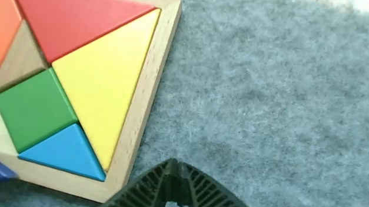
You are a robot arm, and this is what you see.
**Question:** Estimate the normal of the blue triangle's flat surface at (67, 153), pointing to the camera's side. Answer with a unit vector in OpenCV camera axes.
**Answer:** (-0.04, -0.23, -0.97)

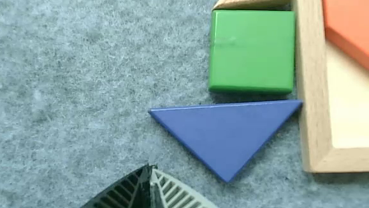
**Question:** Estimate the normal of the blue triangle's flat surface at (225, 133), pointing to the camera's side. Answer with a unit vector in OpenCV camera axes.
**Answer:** (-0.02, -0.14, -0.99)

